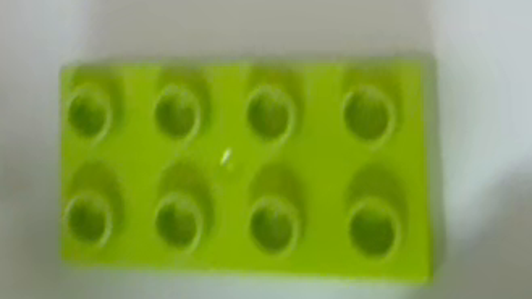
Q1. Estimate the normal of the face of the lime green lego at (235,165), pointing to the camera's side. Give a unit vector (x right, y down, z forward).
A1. [-0.23, 0.10, -0.97]

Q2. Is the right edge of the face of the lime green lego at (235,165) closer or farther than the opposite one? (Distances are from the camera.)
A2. Closer

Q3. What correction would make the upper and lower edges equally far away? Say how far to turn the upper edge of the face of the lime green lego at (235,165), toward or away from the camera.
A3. Turn it away from the camera by 7°

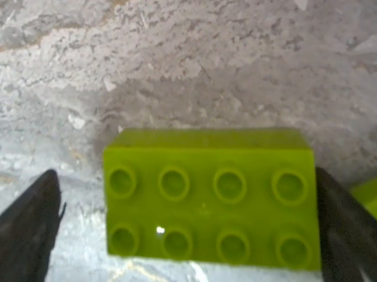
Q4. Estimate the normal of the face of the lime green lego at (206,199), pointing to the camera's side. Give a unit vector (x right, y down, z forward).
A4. [-0.12, 0.31, -0.94]

